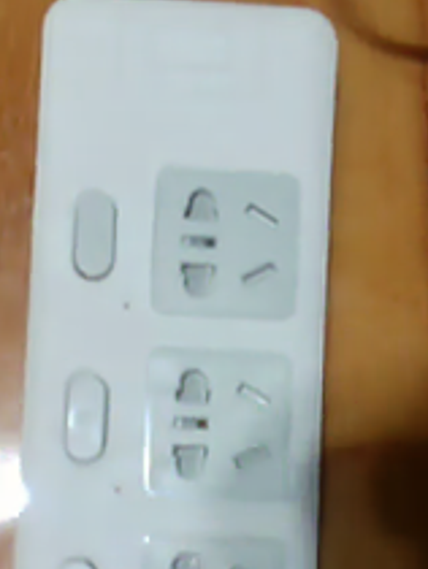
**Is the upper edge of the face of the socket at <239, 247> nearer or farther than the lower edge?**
Farther.

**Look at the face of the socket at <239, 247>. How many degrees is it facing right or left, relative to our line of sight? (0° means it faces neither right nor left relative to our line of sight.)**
Right by 4 deg.

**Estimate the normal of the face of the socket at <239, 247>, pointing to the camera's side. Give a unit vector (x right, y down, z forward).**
x=0.04, y=-0.15, z=-0.99

